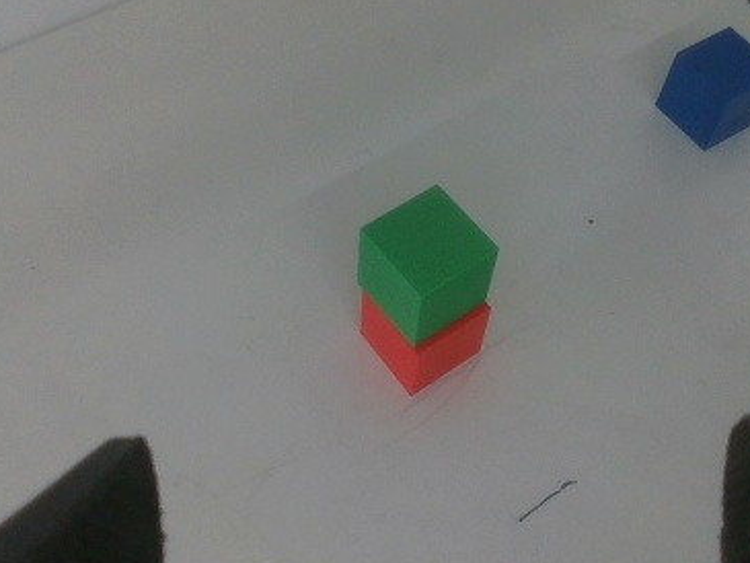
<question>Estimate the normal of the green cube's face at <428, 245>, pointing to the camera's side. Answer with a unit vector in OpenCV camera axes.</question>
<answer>[0.02, -0.45, -0.89]</answer>
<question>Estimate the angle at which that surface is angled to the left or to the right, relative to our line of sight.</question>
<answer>4 degrees right</answer>
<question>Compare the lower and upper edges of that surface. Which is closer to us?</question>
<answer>lower</answer>
